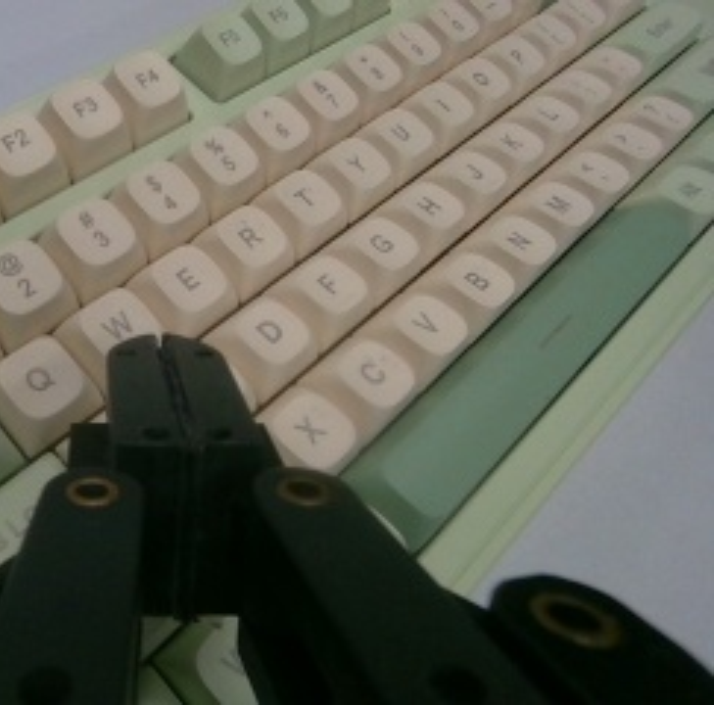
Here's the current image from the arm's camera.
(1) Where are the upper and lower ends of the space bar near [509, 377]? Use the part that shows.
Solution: [677, 207] and [373, 516]
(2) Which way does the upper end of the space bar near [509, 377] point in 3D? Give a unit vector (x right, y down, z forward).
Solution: (0.57, -0.52, 0.63)
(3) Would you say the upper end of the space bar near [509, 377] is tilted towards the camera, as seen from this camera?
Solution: nope
